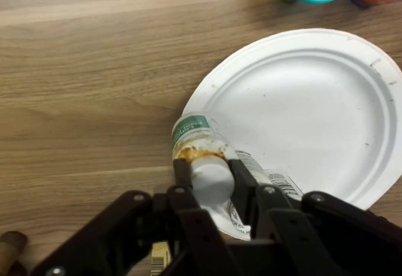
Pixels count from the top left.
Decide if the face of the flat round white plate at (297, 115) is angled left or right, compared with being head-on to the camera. Right.
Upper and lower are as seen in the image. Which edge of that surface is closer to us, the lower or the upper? Upper.
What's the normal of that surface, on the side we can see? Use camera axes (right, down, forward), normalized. x=0.12, y=0.37, z=-0.92
